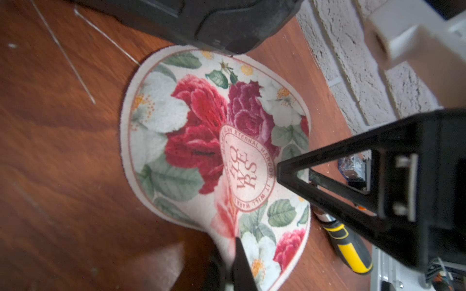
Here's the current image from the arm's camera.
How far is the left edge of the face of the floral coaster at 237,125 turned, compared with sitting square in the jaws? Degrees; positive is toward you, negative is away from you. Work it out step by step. Normal (right, down, forward): x=0.60, y=-0.22, z=-0.77
Line between the fingertips: x=1.00, y=0.00, z=0.02
Result: 36
